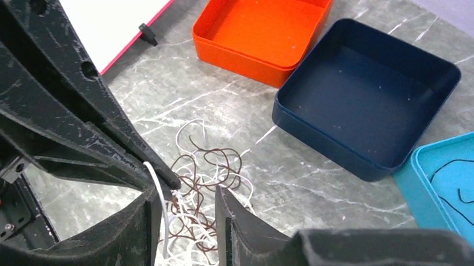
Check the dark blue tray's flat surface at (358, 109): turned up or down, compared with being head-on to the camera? up
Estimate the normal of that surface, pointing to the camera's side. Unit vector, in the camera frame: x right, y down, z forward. x=-0.04, y=-0.39, z=-0.92
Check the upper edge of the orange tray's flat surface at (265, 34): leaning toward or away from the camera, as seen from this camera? away
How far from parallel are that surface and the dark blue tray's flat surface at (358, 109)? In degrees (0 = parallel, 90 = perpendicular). 1°
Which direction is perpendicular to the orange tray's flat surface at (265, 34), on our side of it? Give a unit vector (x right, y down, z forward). x=-0.04, y=-0.40, z=-0.92
